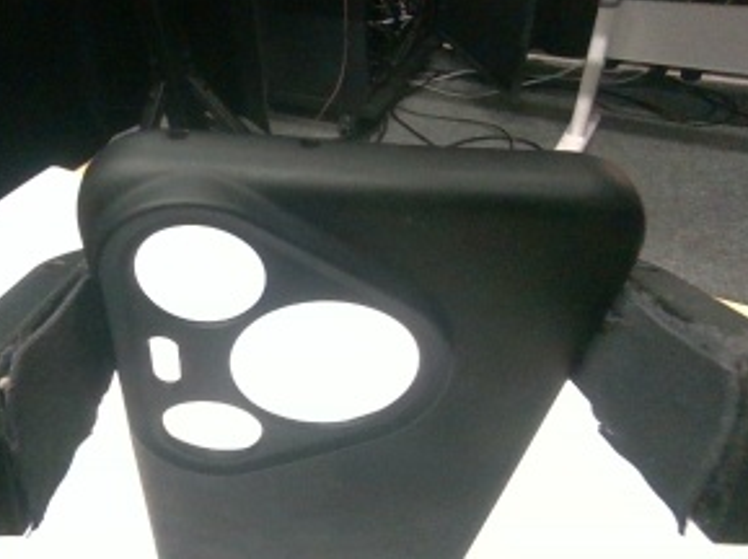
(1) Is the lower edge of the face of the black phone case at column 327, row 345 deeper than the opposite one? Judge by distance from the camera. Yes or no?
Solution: yes
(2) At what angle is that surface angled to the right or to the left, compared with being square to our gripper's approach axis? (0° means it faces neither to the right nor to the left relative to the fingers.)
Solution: 0 degrees
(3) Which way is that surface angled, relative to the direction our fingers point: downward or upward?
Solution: downward
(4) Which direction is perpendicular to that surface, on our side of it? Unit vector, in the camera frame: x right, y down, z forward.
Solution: [0.14, 0.55, -0.82]
